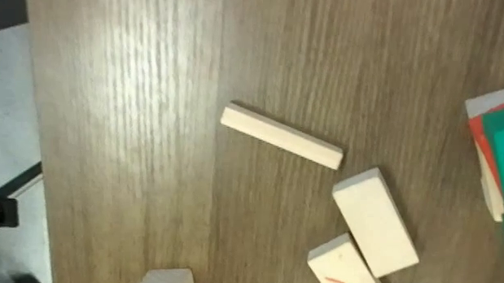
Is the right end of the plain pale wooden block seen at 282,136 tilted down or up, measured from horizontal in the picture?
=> down
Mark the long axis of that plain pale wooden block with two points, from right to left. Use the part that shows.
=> 340,161 and 223,111
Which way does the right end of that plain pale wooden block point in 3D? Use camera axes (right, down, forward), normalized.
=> (0.92, 0.38, -0.03)
